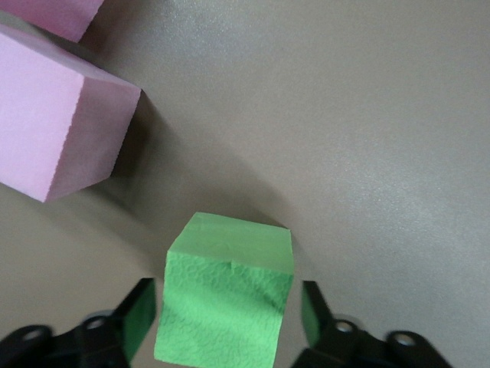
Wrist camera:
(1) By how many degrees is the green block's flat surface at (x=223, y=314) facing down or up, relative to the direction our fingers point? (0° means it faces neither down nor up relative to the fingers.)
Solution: Down by 6 deg
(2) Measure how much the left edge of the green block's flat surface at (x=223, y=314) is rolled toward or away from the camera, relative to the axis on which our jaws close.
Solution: Away by 2 deg
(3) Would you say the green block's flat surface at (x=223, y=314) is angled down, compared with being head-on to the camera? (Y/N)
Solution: Y
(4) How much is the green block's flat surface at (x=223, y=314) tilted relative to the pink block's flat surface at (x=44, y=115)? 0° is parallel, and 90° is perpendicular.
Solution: 2 deg
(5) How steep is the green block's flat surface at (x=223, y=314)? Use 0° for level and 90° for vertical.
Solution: 1 deg
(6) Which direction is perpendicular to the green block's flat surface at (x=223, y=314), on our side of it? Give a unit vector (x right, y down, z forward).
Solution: [-0.04, 0.19, -0.98]
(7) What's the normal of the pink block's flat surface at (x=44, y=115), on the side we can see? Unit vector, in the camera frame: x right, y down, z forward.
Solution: [-0.01, 0.21, -0.98]
